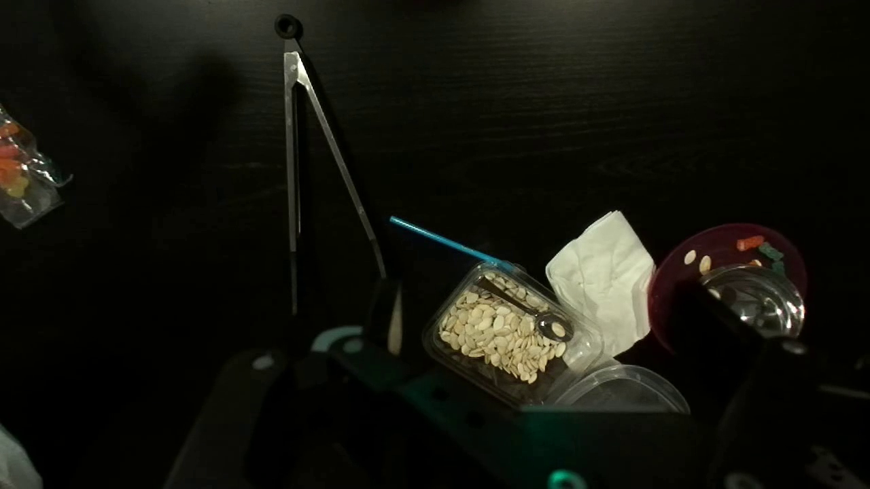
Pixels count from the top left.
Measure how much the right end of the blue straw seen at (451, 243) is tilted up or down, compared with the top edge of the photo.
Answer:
22° down
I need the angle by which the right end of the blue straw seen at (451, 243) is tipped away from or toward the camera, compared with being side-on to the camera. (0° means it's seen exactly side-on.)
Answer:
6° away
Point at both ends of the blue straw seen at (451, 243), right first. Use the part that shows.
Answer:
(513, 269) and (389, 218)
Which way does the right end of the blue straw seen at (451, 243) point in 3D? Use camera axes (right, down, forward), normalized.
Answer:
(0.92, 0.38, 0.08)
